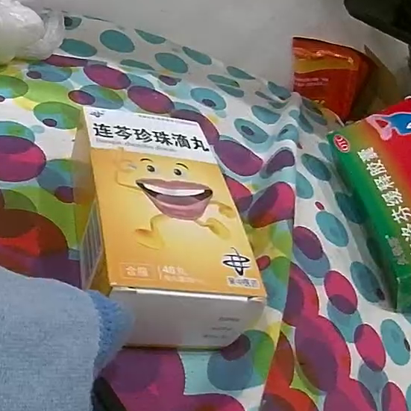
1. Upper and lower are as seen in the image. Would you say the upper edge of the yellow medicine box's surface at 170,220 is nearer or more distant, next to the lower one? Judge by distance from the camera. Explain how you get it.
Normal (right, down, forward): x=0.37, y=-0.70, z=-0.61
Result: More distant
